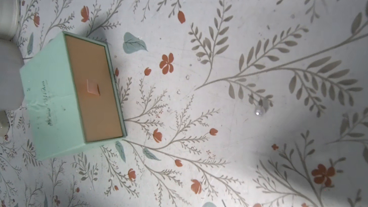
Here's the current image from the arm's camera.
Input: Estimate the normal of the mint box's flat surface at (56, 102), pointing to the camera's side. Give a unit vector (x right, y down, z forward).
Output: x=-0.64, y=-0.01, z=-0.77
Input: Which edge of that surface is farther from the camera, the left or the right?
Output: Left.
